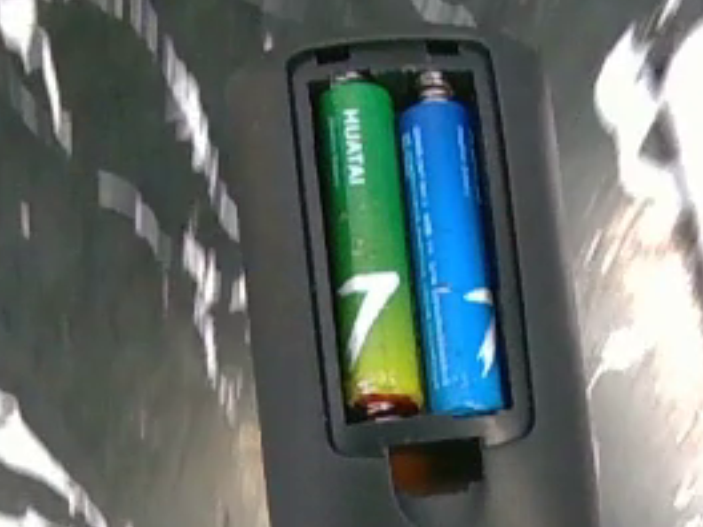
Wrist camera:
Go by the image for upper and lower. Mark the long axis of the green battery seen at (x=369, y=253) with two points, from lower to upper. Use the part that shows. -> (x=384, y=416) and (x=353, y=75)
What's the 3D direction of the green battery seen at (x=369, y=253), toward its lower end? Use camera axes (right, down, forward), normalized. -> (0.07, 0.93, -0.35)
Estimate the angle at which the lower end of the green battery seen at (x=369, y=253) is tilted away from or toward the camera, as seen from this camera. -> toward by 22 degrees
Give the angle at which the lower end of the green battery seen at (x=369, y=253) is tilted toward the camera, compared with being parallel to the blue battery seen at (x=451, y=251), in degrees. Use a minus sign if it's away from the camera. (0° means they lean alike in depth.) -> 0
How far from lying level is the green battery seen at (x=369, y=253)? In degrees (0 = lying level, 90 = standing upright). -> 20 degrees
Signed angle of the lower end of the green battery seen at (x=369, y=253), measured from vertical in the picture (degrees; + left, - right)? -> -5
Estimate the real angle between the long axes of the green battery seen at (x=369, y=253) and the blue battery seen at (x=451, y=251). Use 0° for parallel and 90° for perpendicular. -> 1 degree
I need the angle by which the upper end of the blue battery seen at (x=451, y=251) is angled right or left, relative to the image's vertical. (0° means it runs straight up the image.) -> left by 6 degrees
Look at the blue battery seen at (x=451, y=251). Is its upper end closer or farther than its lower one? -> farther
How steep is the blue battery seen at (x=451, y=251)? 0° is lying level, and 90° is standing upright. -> 20 degrees
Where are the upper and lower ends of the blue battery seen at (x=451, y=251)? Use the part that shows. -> (x=430, y=72) and (x=469, y=415)
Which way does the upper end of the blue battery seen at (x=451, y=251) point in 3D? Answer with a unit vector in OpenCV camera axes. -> (-0.09, -0.93, 0.35)
